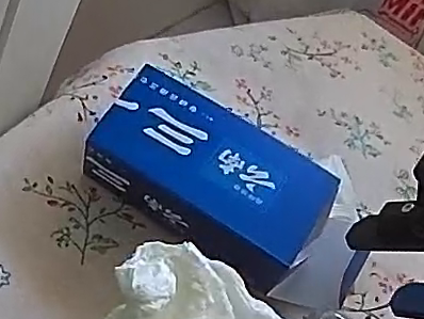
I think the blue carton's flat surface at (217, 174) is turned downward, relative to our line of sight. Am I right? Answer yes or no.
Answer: no
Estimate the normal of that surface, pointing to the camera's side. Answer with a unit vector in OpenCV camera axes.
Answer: (0.22, -0.56, -0.80)
